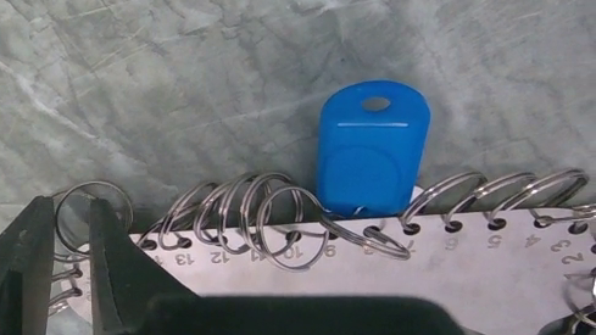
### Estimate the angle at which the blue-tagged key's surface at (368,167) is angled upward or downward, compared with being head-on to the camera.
40° down

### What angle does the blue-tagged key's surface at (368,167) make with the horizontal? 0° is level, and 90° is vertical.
10°

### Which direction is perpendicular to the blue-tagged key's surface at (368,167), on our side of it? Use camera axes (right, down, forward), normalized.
(0.04, 0.64, -0.77)

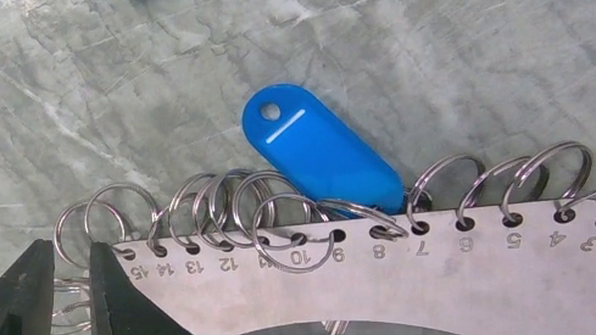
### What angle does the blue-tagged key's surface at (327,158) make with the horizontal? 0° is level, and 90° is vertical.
5°

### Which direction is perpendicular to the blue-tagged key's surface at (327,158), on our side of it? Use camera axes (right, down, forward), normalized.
(-0.06, 0.34, -0.94)

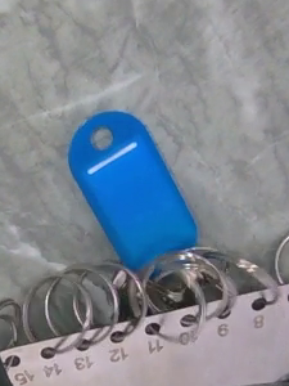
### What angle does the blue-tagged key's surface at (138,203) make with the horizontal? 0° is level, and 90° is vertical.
2°

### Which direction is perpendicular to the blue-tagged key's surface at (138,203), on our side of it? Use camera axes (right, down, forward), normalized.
(0.23, 0.25, -0.94)

